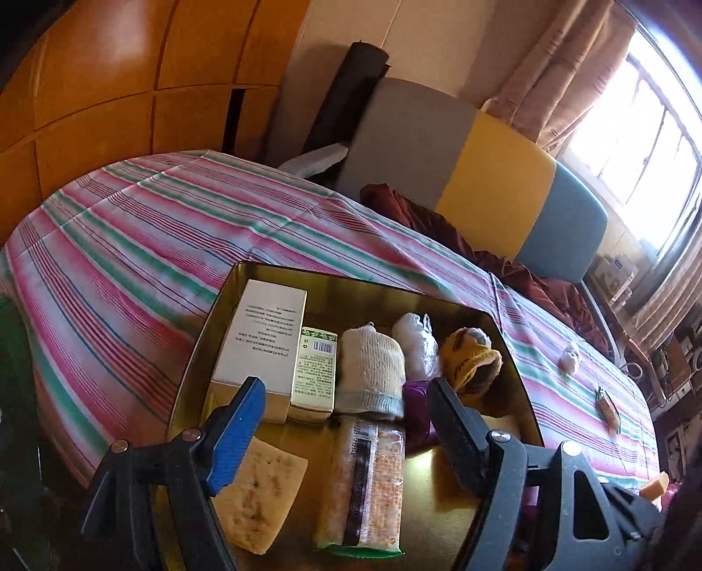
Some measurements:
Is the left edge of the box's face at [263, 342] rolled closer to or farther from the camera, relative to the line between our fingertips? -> closer
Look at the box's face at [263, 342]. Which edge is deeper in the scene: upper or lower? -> upper
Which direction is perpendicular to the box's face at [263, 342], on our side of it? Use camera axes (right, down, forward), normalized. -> [0.30, -0.74, -0.61]
